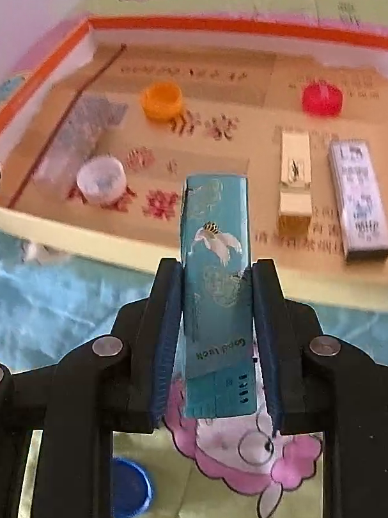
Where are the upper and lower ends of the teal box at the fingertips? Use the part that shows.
(214, 173) and (220, 418)
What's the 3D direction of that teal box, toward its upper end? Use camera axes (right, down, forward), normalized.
(0.00, -0.97, 0.23)
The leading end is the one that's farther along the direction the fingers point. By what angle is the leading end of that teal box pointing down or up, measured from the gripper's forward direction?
49 degrees up
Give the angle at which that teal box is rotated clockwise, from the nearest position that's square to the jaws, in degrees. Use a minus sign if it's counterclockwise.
-2
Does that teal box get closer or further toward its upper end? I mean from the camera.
further
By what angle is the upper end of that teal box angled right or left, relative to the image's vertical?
1 degree left
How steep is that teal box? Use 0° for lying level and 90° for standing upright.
17 degrees
